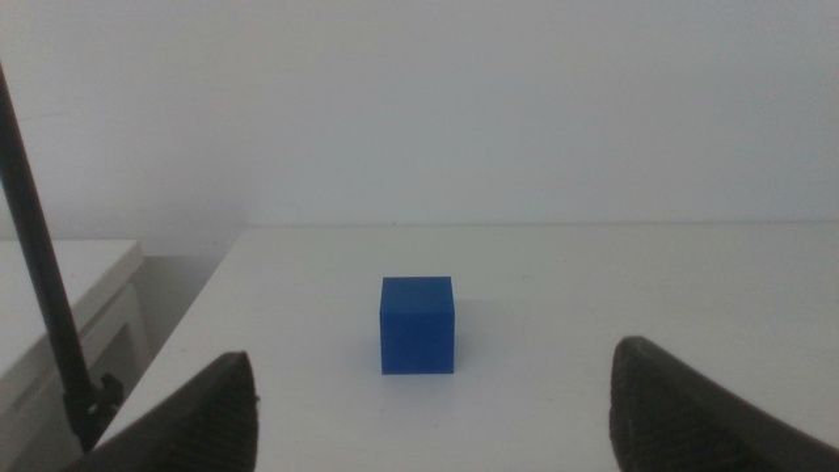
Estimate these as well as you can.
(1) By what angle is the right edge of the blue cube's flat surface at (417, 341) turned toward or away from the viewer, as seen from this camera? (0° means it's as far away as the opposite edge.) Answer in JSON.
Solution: {"direction": "toward", "degrees": 1}
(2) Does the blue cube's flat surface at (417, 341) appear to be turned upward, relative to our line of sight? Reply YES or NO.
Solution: NO
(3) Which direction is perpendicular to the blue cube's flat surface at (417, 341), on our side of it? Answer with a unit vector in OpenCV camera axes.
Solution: (0.00, 0.47, -0.88)
